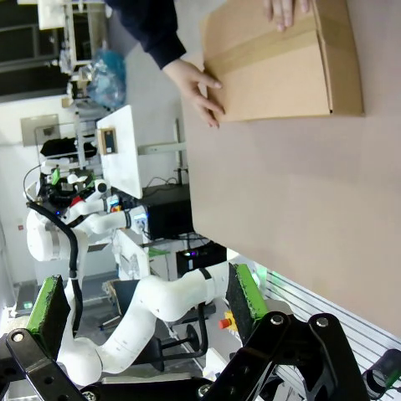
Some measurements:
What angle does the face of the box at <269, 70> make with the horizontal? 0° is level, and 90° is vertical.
1°

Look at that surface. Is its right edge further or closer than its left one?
Closer

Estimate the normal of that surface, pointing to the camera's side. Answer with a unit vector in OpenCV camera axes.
x=-0.88, y=0.16, z=-0.45

